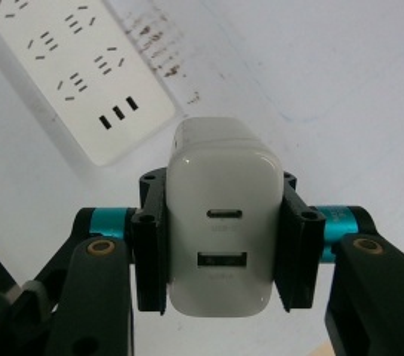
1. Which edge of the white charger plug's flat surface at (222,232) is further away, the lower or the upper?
The lower edge.
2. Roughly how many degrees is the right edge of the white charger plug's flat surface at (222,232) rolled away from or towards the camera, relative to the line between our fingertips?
Away from the camera by 1 degree.
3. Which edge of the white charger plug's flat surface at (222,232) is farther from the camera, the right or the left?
The right edge.
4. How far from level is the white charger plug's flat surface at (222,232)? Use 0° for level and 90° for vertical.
15 degrees.
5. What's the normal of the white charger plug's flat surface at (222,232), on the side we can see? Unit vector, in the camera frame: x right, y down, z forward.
[0.08, 0.30, -0.95]
